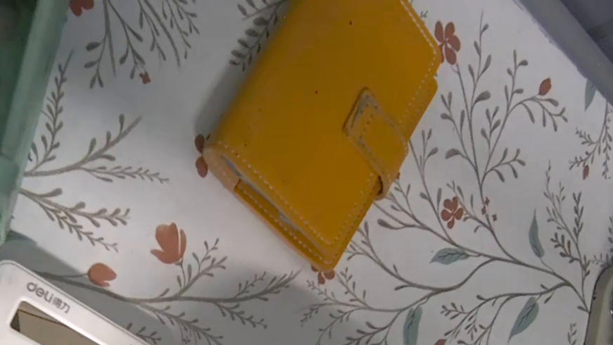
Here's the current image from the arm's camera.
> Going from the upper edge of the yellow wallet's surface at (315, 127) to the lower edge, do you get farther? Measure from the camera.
no
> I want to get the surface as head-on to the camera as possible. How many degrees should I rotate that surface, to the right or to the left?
turn it 33 deg left
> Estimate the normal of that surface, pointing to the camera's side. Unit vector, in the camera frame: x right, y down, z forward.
[0.52, -0.23, -0.82]
